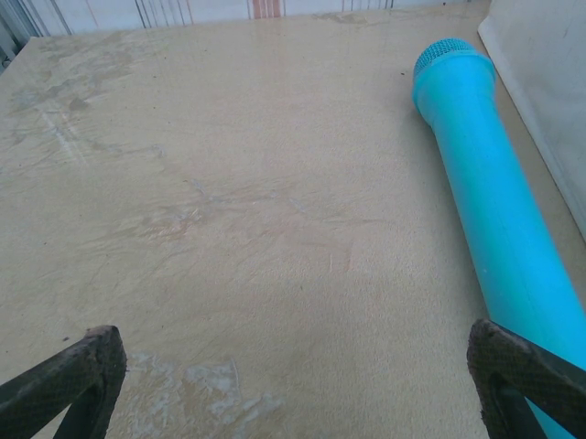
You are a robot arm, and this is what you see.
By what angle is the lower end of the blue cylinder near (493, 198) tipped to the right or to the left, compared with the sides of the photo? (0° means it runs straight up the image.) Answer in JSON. {"direction": "right", "degrees": 21}
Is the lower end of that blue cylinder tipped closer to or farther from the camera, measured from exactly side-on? closer
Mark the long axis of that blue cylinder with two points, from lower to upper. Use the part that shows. (558, 371) and (434, 43)
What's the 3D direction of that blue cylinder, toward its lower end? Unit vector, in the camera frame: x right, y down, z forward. (-0.01, 0.83, -0.55)
